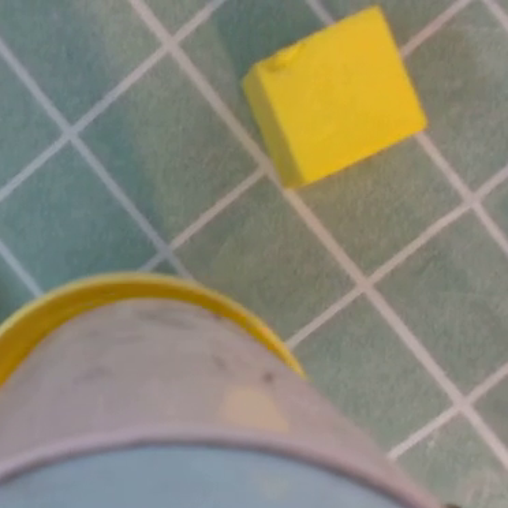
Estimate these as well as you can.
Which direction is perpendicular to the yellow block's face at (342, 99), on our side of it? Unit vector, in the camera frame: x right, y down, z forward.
x=0.13, y=0.04, z=-0.99
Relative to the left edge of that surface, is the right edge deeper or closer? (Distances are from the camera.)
deeper
